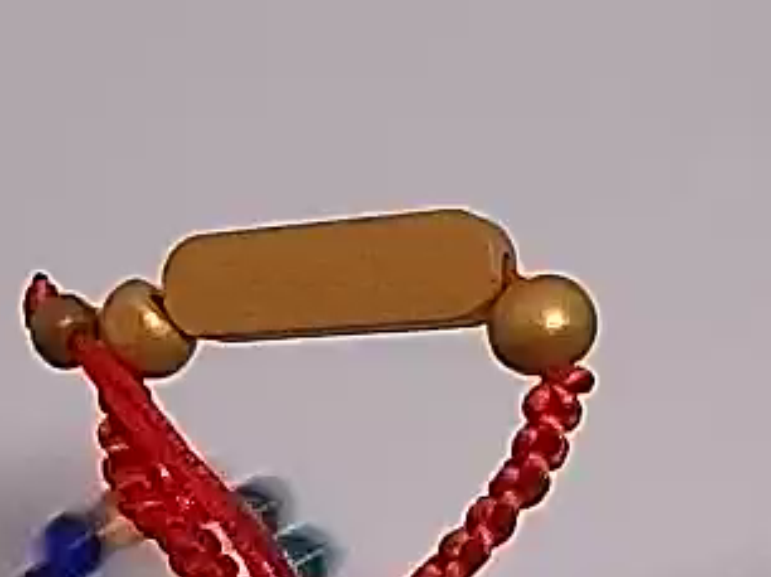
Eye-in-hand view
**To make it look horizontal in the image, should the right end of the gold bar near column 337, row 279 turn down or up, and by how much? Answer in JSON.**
{"turn": "down", "degrees": 6}

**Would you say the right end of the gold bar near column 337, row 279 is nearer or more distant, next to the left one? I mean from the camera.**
nearer

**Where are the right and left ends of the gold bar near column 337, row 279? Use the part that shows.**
column 513, row 262 and column 161, row 296

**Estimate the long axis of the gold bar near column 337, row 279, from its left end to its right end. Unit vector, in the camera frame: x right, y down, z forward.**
x=0.92, y=-0.09, z=-0.37

